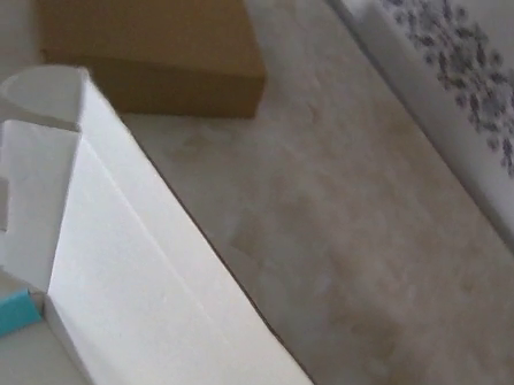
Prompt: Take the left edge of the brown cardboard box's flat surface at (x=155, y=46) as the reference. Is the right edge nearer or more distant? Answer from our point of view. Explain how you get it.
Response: Normal (right, down, forward): [0.23, -0.54, -0.81]
Result: More distant

